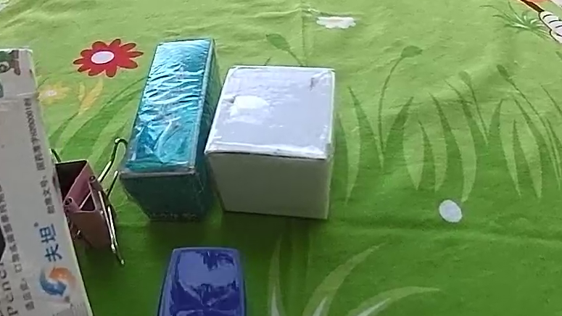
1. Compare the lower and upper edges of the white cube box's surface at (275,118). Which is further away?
upper
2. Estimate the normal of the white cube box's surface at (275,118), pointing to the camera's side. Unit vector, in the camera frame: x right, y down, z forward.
[-0.06, -0.64, -0.77]
